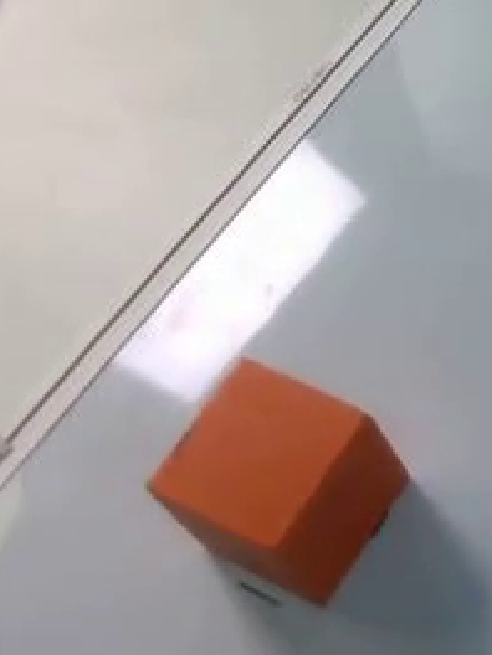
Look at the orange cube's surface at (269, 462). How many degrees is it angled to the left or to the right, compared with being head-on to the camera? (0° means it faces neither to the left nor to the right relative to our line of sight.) 19 deg left
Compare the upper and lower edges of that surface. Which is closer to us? lower
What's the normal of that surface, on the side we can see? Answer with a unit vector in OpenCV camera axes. [-0.31, -0.46, -0.83]
